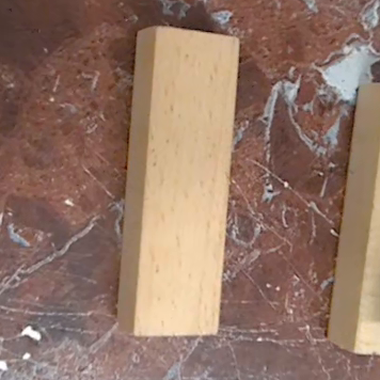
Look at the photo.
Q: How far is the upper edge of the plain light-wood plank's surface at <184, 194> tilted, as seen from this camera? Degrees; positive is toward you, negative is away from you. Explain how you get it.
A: Normal (right, down, forward): (0.41, 0.08, -0.91)
Result: 6
